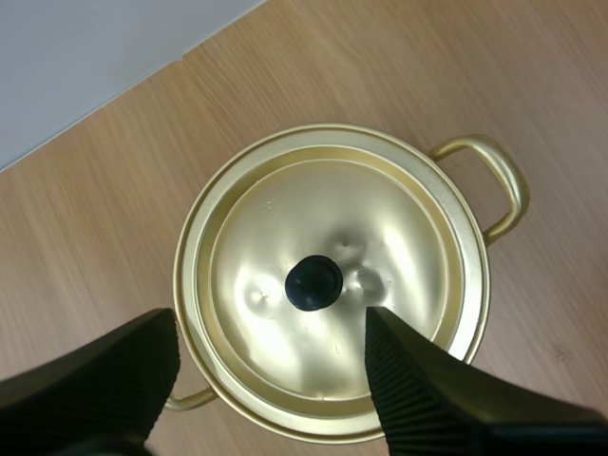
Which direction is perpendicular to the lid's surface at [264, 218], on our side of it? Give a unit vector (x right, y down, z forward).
[-0.18, -0.09, -0.98]

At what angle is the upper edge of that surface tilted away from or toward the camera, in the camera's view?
7 degrees away

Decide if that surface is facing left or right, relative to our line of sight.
left

